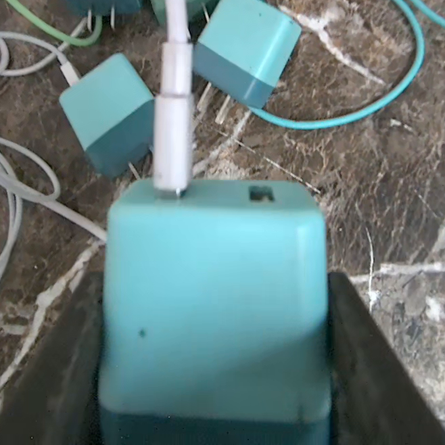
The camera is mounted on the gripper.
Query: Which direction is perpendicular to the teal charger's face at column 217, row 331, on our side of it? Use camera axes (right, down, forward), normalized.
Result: x=-0.01, y=0.23, z=-0.97
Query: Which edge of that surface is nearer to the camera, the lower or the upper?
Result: upper
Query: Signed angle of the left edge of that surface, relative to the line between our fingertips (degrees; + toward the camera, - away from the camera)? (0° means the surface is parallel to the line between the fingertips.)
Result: -2
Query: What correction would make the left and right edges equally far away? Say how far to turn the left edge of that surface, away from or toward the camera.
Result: turn it 1 degree toward the camera
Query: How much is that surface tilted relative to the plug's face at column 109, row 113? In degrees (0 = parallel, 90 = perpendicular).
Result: 17 degrees
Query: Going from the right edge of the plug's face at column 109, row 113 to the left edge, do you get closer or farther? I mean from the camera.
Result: farther
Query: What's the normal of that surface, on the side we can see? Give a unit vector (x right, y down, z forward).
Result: x=-0.11, y=-0.05, z=-0.99
